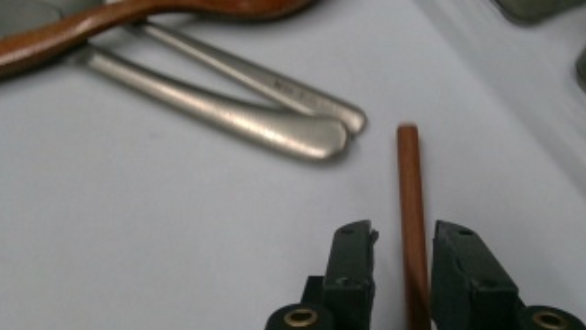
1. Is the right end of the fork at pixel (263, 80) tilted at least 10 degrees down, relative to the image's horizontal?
yes
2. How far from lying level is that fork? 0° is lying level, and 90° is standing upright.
1 degree
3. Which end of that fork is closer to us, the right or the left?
the right end
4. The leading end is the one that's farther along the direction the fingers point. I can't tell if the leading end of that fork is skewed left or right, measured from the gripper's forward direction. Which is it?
left
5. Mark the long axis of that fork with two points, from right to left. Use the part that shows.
(364, 125) and (143, 26)
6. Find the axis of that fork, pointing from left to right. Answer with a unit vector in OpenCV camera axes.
[0.83, 0.40, -0.38]
